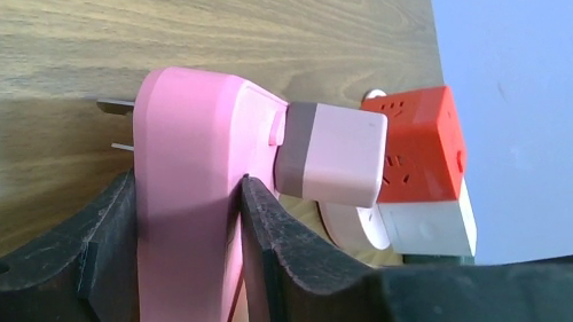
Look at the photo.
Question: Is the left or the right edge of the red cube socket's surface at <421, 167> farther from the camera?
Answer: the left edge

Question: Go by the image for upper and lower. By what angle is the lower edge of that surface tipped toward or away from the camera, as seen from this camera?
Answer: 35 deg away from the camera

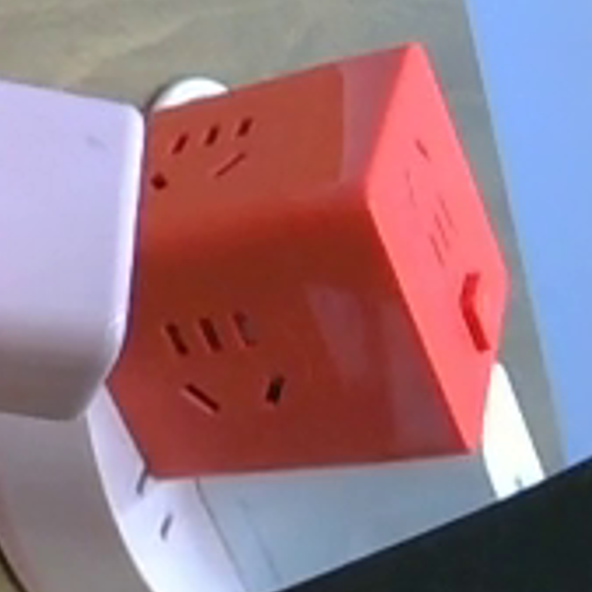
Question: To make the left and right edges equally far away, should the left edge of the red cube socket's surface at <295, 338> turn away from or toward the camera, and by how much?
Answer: turn it 14 deg toward the camera

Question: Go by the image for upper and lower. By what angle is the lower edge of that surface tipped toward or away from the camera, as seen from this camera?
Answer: 35 deg away from the camera

